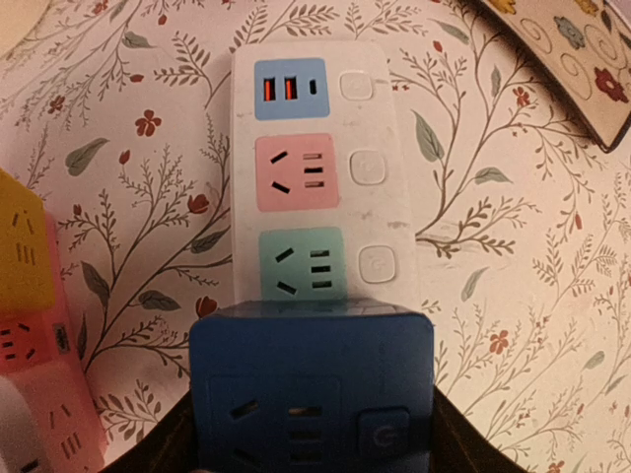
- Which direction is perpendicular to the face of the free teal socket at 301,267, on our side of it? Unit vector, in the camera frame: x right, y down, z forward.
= (0.04, -0.13, -0.99)
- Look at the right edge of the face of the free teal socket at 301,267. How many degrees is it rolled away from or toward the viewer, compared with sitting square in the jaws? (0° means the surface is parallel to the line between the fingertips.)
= Away by 2 degrees.
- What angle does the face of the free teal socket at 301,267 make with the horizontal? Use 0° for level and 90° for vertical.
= 1 degree.
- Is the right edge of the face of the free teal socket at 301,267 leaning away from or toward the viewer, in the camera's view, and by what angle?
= 0 degrees.
